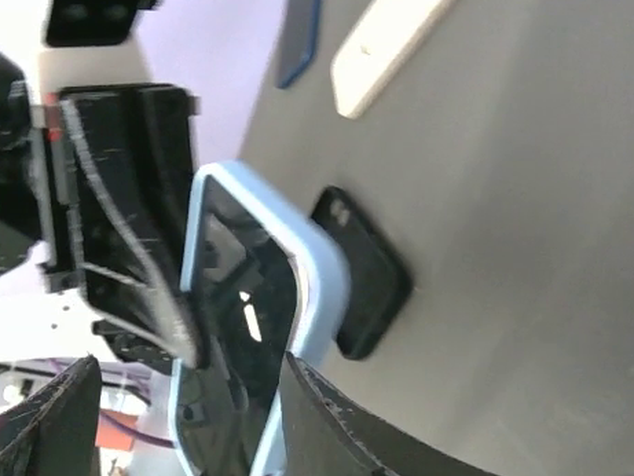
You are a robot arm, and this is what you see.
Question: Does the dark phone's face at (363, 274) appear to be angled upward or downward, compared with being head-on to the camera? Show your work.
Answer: Normal (right, down, forward): [-0.89, -0.21, -0.42]
Result: Up.

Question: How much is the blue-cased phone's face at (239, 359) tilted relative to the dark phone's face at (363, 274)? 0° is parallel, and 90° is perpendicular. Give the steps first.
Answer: Normal (right, down, forward): [-0.79, 0.09, -0.60]
Other normal: [-0.89, -0.21, -0.42]
Result: 21°.

